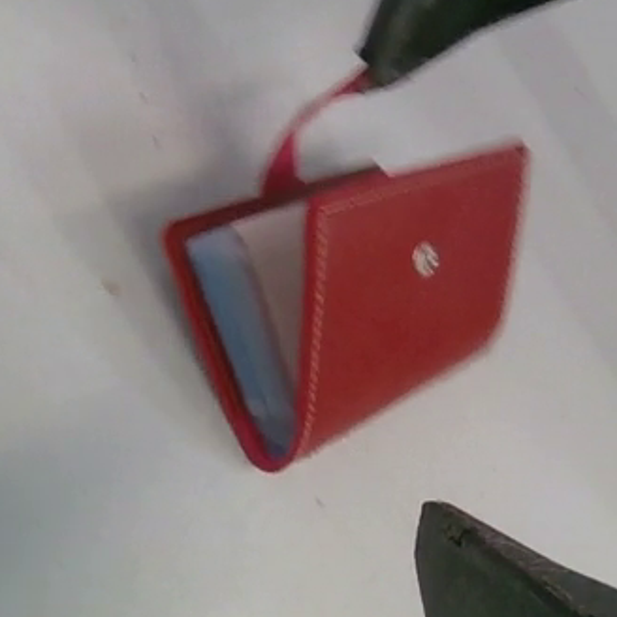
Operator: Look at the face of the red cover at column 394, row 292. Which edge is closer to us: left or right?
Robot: The left edge.
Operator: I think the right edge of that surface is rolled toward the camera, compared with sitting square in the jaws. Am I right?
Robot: No.
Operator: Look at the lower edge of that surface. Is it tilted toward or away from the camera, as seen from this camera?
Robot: Away from the camera.
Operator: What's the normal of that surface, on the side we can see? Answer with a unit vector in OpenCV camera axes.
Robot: [0.80, 0.20, -0.57]
